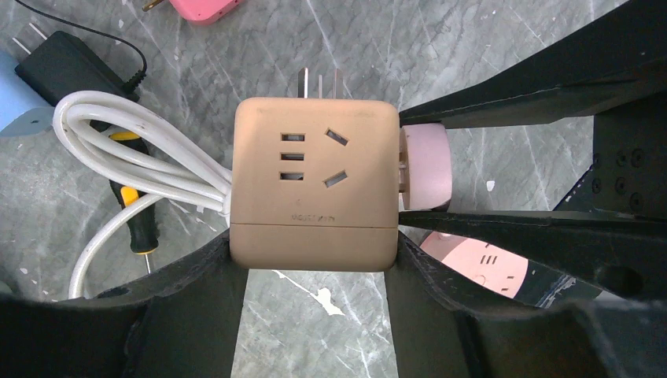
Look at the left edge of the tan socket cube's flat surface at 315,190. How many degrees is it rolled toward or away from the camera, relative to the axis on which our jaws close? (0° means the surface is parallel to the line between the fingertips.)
2° toward the camera

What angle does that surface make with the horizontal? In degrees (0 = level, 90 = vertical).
22°

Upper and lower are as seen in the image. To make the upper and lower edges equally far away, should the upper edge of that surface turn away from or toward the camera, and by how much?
turn it 6° toward the camera

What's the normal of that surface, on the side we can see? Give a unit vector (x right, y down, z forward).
(0.03, -0.10, -0.99)

